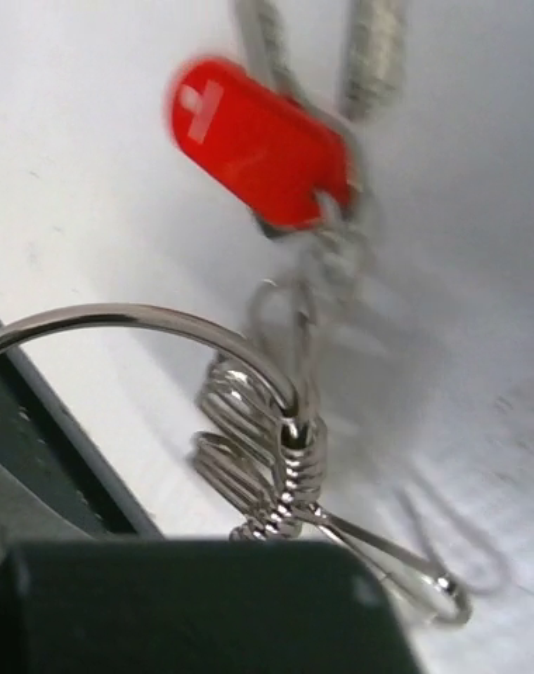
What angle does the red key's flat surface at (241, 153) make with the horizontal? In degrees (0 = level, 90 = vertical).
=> 5°
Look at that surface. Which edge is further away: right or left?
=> Left
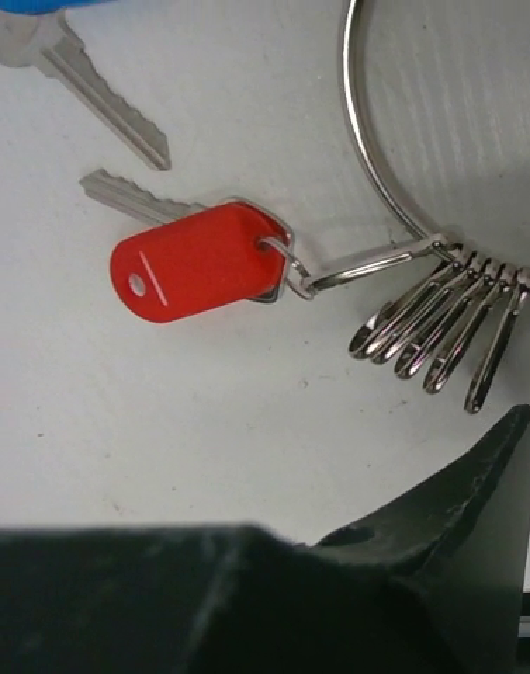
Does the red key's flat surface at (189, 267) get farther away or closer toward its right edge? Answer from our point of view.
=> Closer
